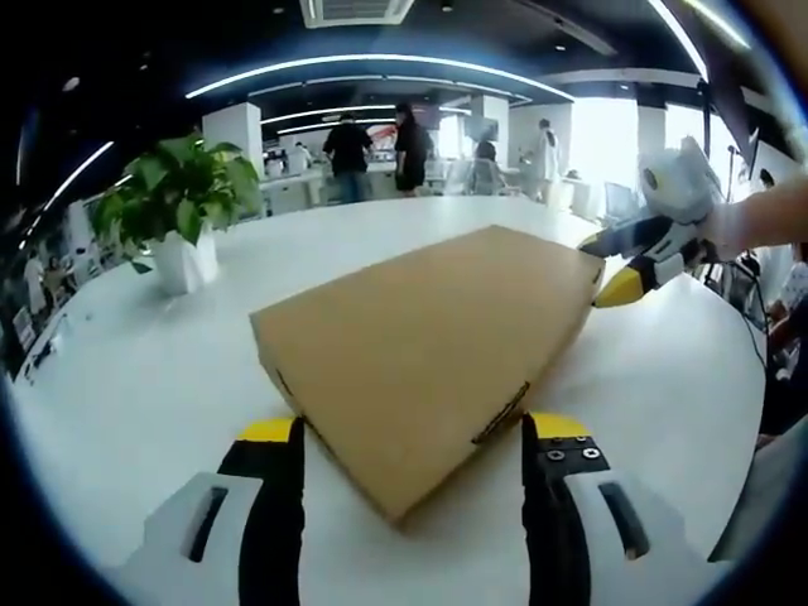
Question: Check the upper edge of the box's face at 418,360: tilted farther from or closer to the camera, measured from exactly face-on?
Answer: farther

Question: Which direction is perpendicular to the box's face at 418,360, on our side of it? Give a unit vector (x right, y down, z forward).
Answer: (-0.02, -0.84, -0.54)

